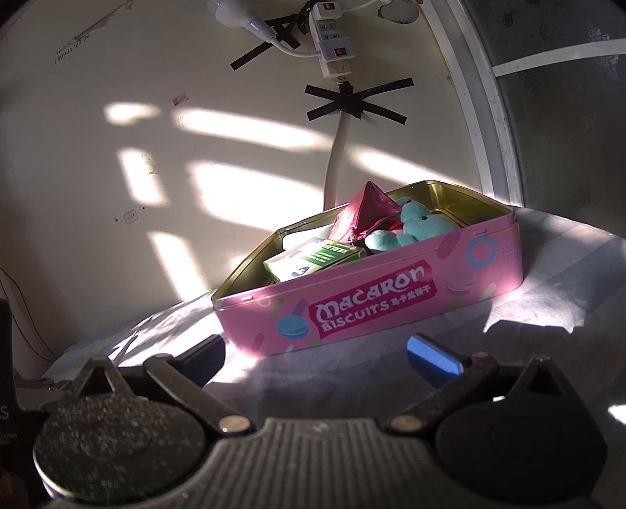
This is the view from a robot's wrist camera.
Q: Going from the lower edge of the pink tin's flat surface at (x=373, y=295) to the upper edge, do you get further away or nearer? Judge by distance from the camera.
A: Nearer.
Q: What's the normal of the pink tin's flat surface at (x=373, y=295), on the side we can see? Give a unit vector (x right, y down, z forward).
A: (-0.12, 0.34, -0.93)
